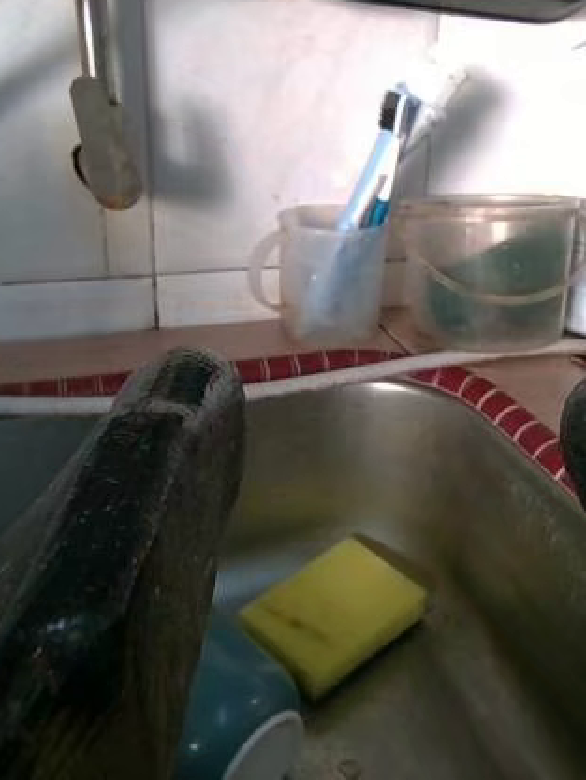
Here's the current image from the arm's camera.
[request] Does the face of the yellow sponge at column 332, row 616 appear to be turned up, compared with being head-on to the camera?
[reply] yes
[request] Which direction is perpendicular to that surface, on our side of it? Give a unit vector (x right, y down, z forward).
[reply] (0.01, -0.84, -0.54)
